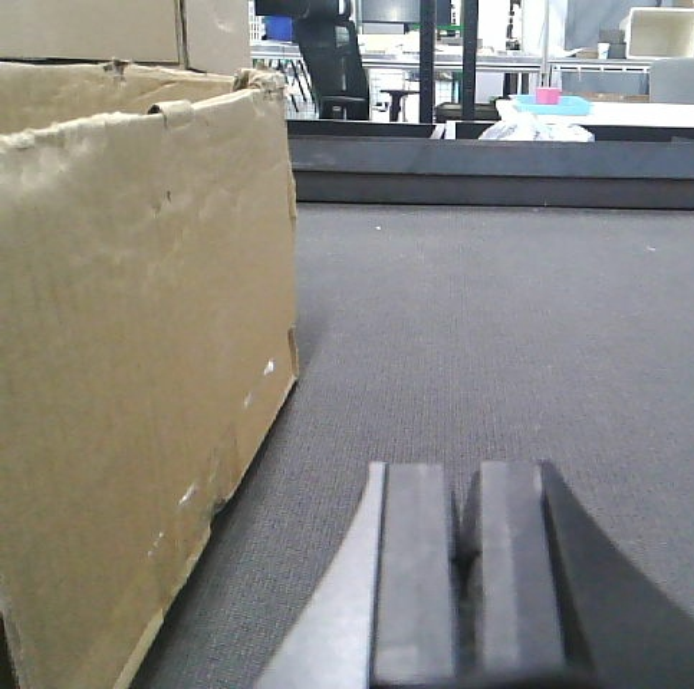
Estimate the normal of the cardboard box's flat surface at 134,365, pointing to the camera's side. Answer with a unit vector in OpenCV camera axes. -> [0.98, 0.06, -0.18]
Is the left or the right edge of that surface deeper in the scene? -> right
